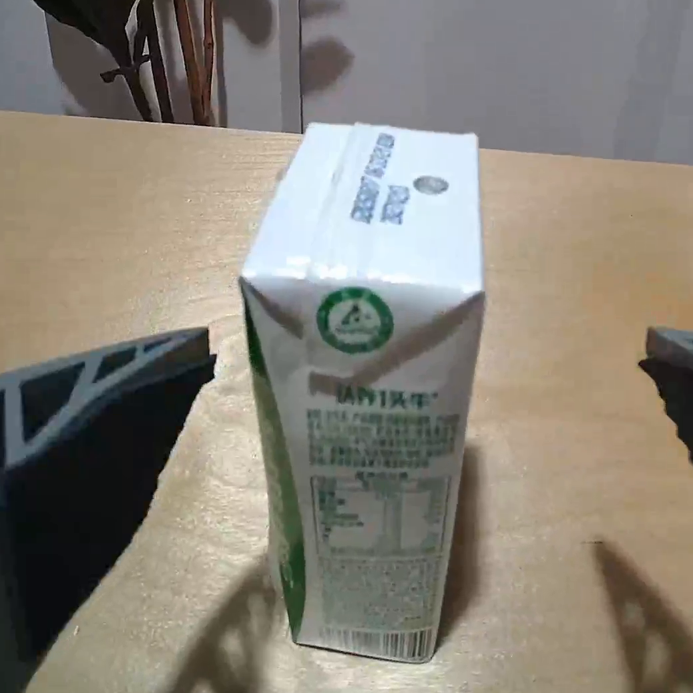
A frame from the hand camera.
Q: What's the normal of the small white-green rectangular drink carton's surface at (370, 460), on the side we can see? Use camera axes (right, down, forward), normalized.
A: [-0.13, 0.70, -0.71]
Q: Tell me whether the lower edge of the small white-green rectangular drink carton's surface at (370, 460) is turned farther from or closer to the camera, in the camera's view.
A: Farther.
